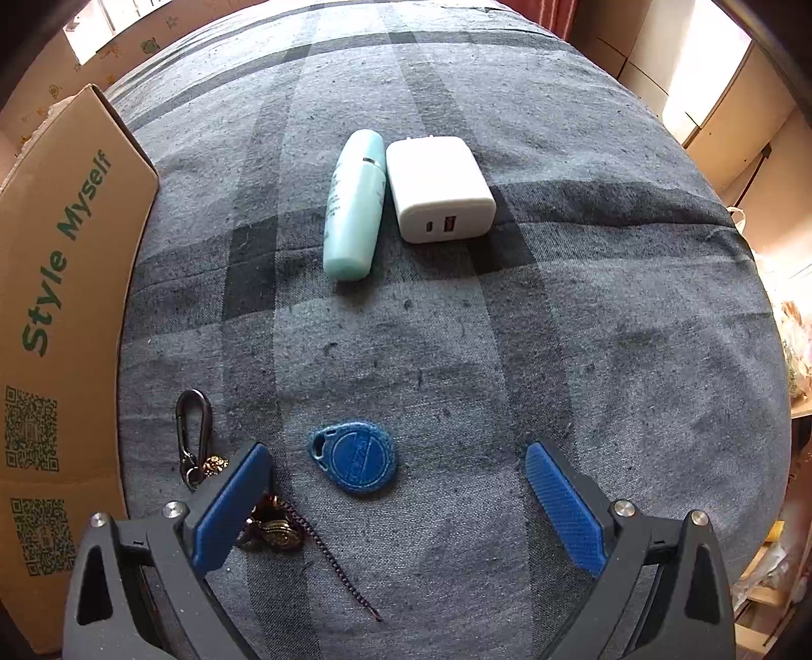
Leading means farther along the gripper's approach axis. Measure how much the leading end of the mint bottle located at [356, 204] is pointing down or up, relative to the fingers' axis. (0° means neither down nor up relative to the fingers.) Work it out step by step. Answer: Ends: upper [369, 129]; lower [345, 281]
Axis, lower to upper (right, down, forward): (0.05, -0.97, 0.25)
Fingers: (-0.02, -0.19, 0.98)
Result: up by 65°
